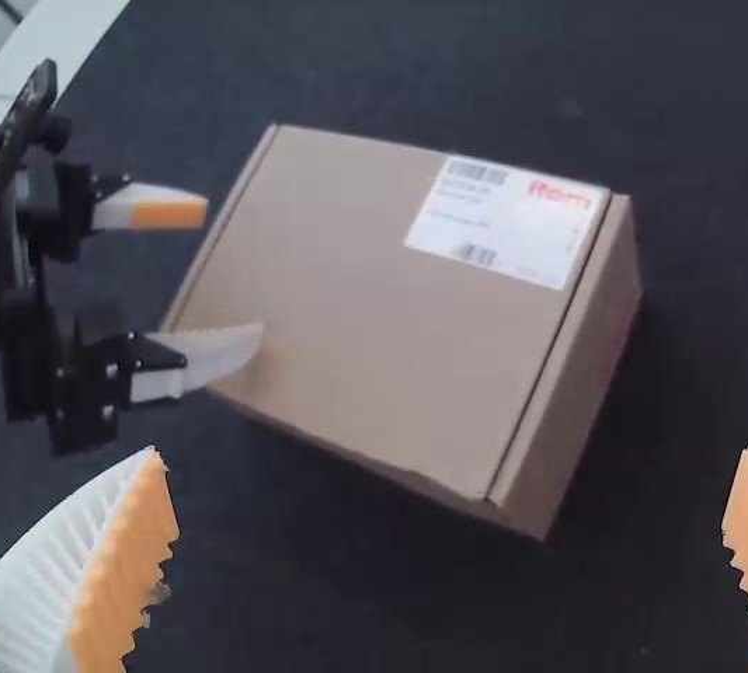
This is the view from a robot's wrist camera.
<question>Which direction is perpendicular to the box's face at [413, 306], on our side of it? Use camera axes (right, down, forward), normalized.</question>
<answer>[-0.39, -0.37, -0.84]</answer>
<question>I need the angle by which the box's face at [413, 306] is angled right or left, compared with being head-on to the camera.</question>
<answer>left by 22°</answer>
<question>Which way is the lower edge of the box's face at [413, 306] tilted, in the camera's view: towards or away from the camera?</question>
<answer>towards the camera</answer>
